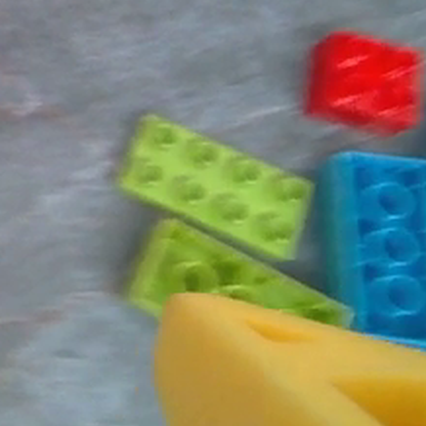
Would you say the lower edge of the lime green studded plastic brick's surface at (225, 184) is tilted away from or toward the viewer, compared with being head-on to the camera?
Toward
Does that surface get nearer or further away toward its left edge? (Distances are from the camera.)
Nearer
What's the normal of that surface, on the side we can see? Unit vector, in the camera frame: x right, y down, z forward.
(0.35, -0.20, -0.92)
